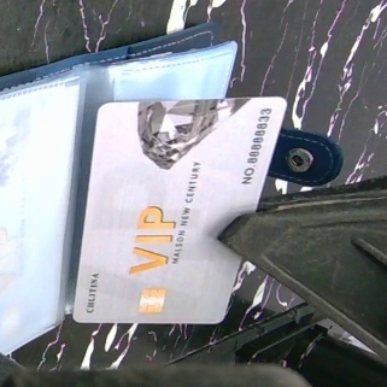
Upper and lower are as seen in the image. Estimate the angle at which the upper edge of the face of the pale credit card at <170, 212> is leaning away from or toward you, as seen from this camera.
30 degrees toward me
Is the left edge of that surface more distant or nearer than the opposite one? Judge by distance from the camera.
nearer
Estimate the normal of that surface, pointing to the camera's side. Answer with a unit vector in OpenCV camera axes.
x=0.35, y=0.44, z=-0.83
